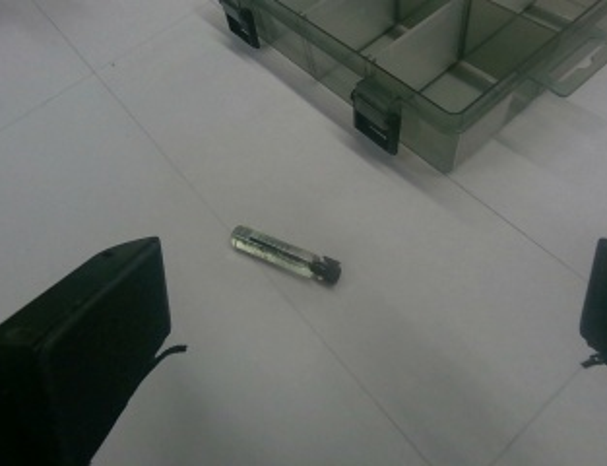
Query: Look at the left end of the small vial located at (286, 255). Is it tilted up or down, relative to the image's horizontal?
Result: up
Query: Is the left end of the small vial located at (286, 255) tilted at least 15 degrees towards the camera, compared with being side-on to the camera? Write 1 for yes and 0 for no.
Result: 0
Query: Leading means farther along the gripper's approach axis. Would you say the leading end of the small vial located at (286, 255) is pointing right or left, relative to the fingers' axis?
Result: left
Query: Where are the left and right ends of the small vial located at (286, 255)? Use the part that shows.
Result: (232, 234) and (339, 276)
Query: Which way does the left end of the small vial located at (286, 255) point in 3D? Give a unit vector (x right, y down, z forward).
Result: (-0.85, -0.31, 0.42)
